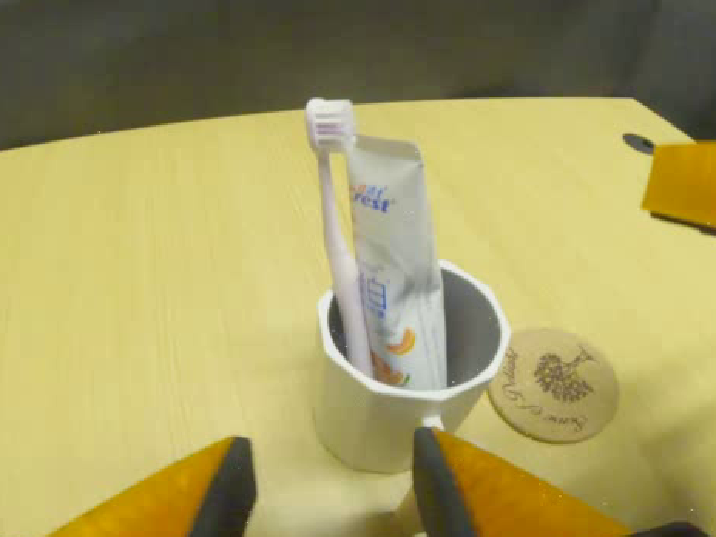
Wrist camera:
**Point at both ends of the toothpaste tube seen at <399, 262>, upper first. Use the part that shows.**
<378, 133> and <415, 392>

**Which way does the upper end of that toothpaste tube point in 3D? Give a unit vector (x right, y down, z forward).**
[-0.15, -0.89, -0.44]

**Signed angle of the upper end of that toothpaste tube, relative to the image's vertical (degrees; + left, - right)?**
8

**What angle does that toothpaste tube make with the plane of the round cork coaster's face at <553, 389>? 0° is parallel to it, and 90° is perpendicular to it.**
64 deg

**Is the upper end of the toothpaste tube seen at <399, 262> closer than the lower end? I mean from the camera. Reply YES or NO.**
YES

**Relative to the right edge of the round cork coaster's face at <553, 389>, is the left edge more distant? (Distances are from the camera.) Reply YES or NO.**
NO

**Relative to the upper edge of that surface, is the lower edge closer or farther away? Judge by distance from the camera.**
Closer

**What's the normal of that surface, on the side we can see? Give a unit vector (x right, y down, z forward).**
[0.10, -0.66, -0.74]

